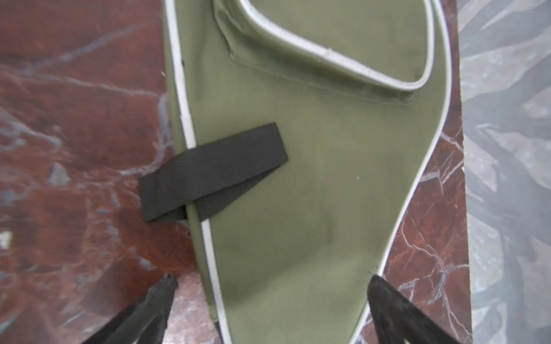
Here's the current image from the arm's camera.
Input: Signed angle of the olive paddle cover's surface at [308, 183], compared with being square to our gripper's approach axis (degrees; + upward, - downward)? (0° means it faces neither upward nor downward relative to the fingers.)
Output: 21
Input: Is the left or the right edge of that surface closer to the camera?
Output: left
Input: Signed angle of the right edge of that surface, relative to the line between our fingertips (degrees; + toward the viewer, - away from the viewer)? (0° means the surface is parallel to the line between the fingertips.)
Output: -24
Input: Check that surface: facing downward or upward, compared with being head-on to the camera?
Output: down
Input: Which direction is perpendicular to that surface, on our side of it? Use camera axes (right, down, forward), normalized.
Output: x=0.43, y=0.08, z=-0.90
